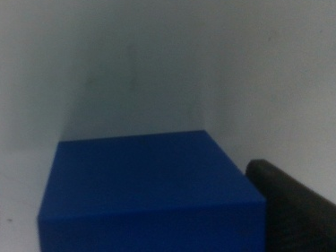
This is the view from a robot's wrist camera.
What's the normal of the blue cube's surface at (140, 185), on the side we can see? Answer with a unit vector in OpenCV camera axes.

[-0.01, -0.94, -0.33]

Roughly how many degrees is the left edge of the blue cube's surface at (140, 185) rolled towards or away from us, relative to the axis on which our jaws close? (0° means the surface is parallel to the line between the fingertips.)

1° away

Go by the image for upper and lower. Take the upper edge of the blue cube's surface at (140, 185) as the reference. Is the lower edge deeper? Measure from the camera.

No

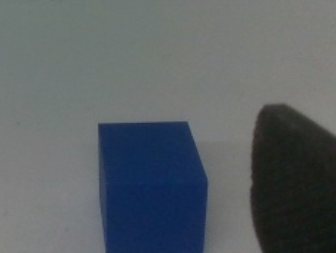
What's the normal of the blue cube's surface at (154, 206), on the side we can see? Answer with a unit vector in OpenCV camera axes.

[0.13, 0.63, -0.77]

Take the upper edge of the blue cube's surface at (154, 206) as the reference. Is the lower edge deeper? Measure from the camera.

Yes

